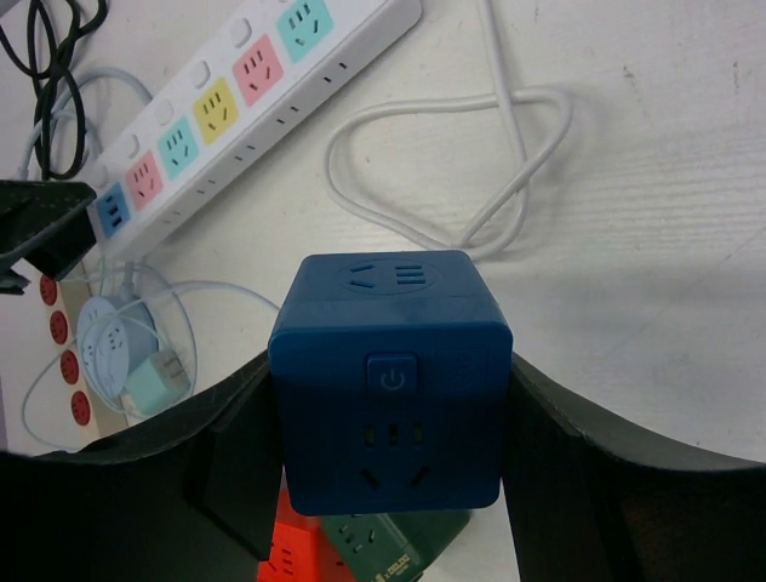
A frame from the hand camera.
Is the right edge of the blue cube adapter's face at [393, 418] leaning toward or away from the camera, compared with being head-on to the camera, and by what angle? Away from the camera by 1°
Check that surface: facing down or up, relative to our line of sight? Down
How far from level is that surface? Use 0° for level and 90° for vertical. 37°
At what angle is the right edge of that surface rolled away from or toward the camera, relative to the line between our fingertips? Away from the camera by 2°
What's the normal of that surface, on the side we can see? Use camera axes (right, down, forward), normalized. (0.00, 0.31, -0.95)
